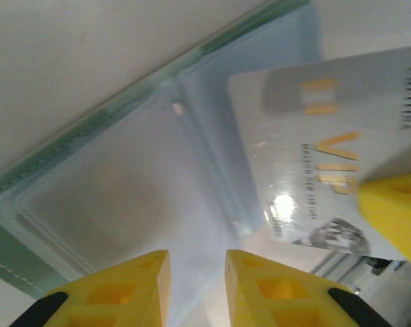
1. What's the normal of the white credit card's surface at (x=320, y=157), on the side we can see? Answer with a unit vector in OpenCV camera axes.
(-0.50, 0.55, -0.67)
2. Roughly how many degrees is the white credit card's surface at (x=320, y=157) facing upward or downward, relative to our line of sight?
down by 33 degrees
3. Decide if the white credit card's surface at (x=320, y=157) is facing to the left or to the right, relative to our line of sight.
left
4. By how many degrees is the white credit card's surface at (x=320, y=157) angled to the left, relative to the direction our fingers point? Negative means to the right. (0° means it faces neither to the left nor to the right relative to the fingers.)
33
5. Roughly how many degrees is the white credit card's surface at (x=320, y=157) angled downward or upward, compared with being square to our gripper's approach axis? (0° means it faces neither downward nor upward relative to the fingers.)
down by 14 degrees
